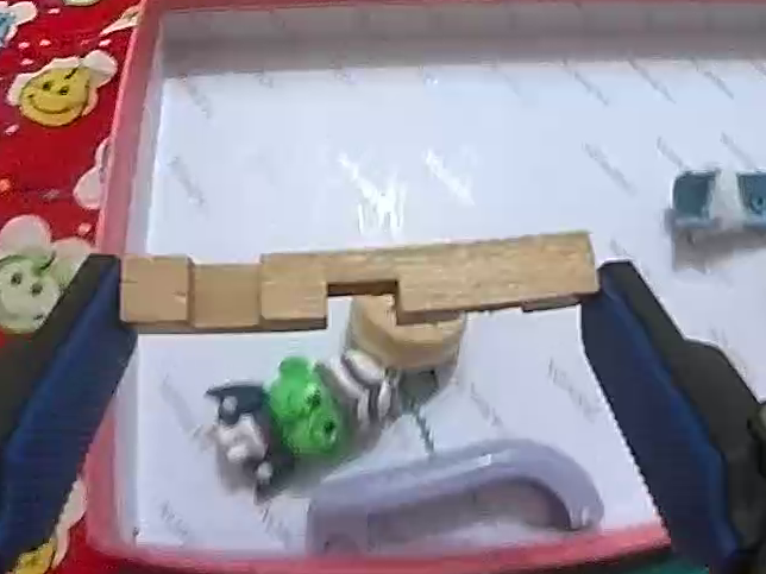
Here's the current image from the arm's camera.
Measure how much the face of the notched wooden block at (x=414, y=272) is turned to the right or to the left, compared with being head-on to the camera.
6° to the right.
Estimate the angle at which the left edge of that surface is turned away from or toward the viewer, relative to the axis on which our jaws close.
0°.
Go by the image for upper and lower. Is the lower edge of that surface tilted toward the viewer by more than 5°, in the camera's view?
Yes.
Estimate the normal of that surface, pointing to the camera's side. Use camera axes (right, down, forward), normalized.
(0.06, -0.28, -0.96)
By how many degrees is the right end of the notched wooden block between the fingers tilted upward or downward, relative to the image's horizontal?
5° upward.
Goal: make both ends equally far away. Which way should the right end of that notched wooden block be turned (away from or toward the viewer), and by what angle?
Turn it 3° toward the viewer.
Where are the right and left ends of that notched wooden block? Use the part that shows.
(x=596, y=258) and (x=115, y=300)
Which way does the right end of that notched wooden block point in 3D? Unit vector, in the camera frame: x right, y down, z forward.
(0.99, -0.09, 0.07)
